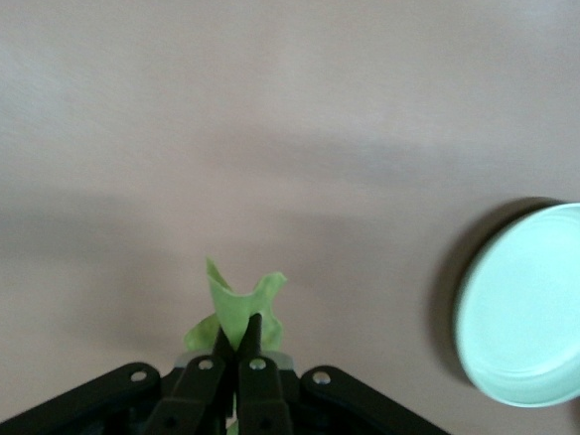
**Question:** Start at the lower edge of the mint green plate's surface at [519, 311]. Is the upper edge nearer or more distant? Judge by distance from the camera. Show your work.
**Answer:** Normal (right, down, forward): (0.30, 0.23, -0.93)
Result: Nearer

